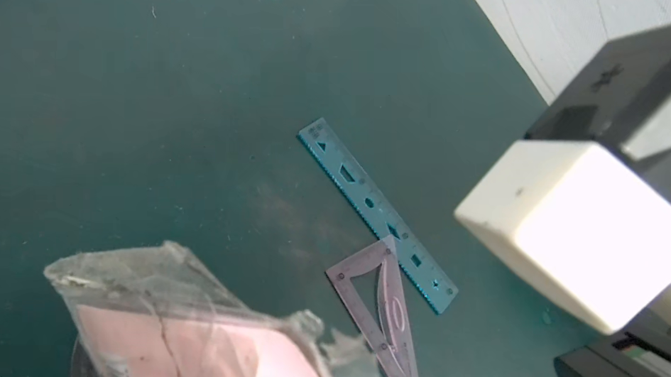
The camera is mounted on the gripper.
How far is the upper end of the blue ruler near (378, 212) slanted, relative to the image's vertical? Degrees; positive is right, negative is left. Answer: -38
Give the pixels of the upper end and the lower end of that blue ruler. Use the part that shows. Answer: (308, 123) and (451, 305)
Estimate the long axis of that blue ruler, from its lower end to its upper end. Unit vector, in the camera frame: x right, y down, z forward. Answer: [-0.64, -0.77, 0.08]
